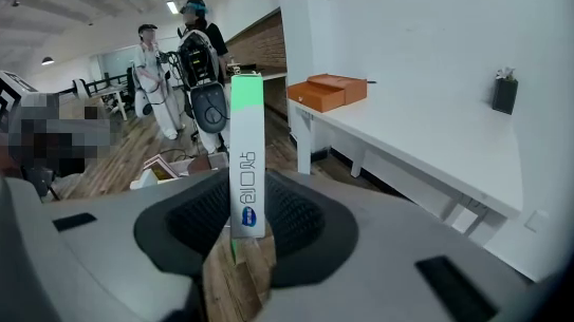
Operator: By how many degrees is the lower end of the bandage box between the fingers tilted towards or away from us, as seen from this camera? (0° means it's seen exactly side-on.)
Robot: 5 deg away from us.
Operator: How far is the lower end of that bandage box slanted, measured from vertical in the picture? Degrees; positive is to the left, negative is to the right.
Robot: 0
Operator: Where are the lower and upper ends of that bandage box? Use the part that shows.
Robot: [248, 238] and [248, 74]
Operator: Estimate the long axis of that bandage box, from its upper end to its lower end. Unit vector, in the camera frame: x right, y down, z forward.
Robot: x=0.02, y=0.99, z=0.12
